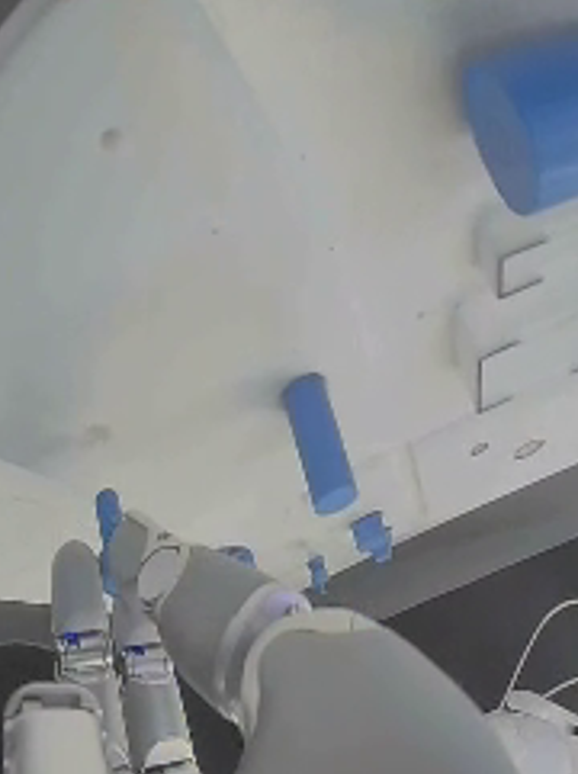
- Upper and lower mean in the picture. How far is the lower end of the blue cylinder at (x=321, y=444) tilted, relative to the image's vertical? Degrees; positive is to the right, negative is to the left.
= 18
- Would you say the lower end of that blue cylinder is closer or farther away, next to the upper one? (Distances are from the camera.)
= closer
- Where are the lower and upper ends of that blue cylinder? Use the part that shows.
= (x=342, y=509) and (x=299, y=379)
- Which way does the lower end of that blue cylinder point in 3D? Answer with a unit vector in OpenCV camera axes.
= (0.30, 0.73, -0.61)
